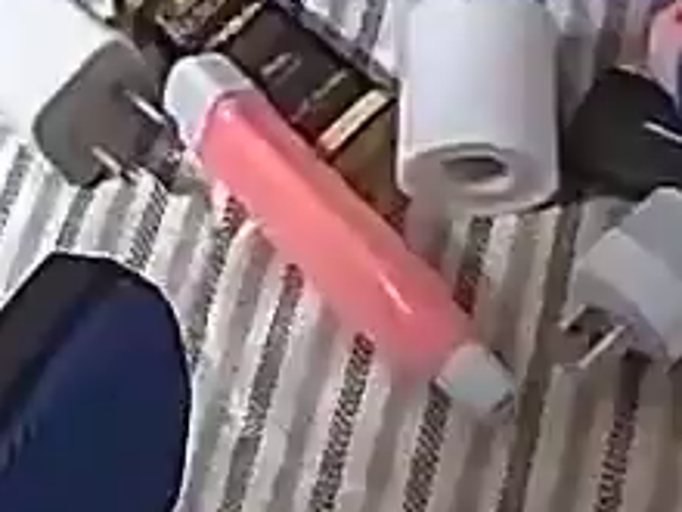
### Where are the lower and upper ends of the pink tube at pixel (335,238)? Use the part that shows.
(499,408) and (176,61)

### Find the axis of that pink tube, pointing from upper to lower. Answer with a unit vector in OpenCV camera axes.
[0.63, 0.67, -0.40]

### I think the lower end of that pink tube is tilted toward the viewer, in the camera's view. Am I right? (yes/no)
Yes.

